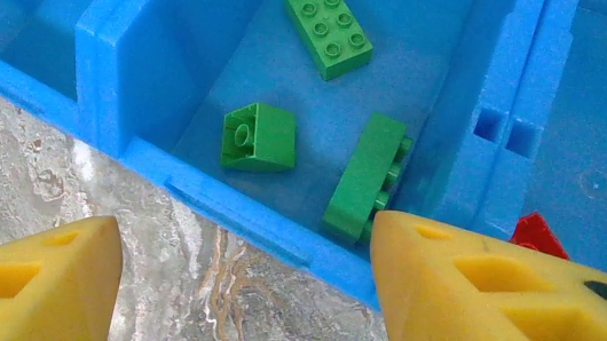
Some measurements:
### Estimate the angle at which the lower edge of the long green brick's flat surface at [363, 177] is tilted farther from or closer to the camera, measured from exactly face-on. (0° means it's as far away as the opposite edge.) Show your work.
Normal (right, down, forward): [-0.01, -0.25, -0.97]
Result: closer to the camera by 14 deg

